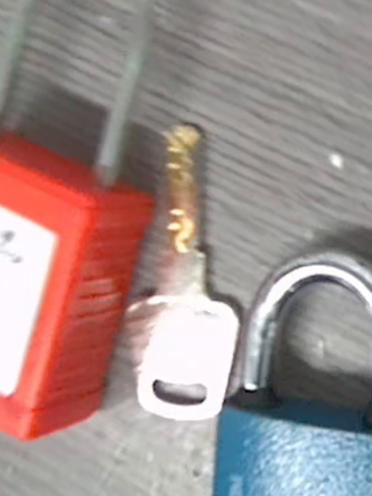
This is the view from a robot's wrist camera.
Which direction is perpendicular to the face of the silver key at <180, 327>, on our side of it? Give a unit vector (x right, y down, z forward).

[-0.51, 0.10, -0.85]

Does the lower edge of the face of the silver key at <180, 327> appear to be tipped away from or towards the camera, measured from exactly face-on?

Away from the camera

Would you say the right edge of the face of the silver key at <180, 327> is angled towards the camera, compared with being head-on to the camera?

Yes

